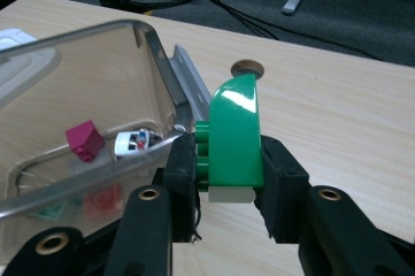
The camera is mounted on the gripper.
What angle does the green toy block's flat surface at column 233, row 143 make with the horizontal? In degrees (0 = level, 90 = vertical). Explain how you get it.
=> Normal (right, down, forward): x=-0.04, y=-0.32, z=-0.95
Up: x=-0.05, y=-0.56, z=-0.83
Result: 15°
